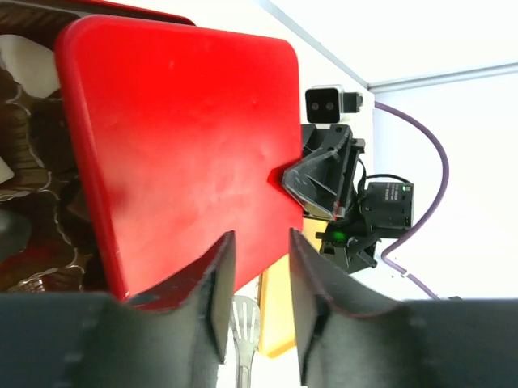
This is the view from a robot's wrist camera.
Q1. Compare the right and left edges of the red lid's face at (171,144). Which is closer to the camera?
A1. Left.

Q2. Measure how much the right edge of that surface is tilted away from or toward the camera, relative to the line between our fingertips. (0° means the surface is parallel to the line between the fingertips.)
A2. 51° away.

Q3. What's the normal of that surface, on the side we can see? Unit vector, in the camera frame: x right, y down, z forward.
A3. x=0.77, y=0.16, z=-0.62

